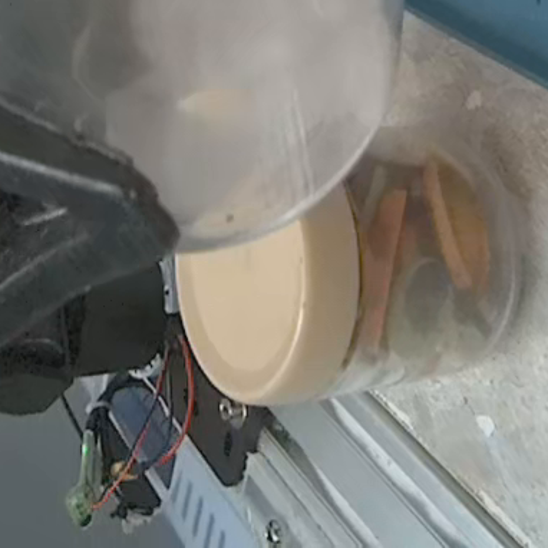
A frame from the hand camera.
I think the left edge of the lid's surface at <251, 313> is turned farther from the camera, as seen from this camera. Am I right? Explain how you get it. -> Normal (right, down, forward): x=-0.78, y=0.08, z=-0.62
Result: yes
